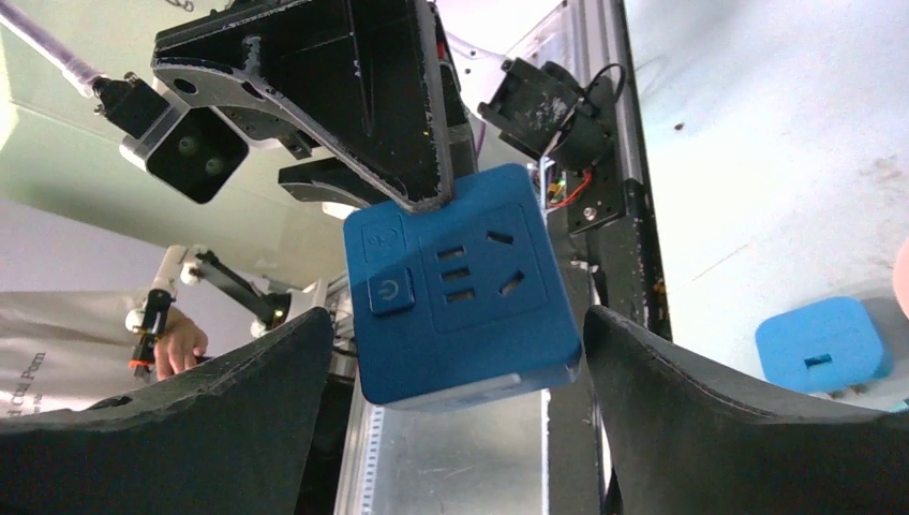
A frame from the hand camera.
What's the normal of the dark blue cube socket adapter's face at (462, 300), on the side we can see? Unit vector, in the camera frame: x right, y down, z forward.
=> [-0.22, -0.31, -0.93]
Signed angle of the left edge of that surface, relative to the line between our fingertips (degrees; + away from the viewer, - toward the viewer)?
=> 12
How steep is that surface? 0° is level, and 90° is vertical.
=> 40°
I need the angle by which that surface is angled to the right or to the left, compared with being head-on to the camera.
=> 12° left
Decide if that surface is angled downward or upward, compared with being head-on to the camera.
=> up
